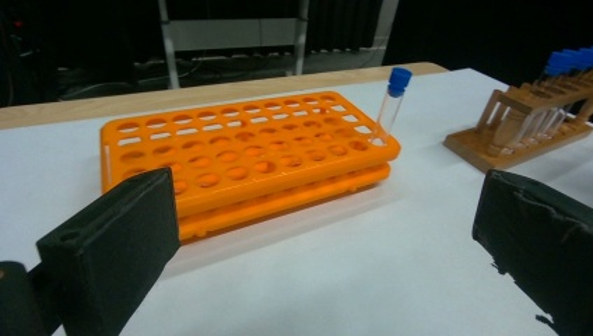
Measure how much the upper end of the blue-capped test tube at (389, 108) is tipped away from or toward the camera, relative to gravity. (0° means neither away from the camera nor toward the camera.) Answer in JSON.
{"direction": "toward", "degrees": 1}

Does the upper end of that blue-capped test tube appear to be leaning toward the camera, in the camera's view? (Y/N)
Y

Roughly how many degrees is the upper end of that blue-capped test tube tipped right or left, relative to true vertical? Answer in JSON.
{"direction": "right", "degrees": 2}

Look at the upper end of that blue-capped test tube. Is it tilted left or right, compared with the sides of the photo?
Right.

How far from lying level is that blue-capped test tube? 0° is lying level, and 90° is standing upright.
88 deg.

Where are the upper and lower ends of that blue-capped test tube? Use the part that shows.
(403, 68) and (376, 145)

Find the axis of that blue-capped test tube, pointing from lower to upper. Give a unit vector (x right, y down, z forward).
[0.12, -0.76, -0.64]

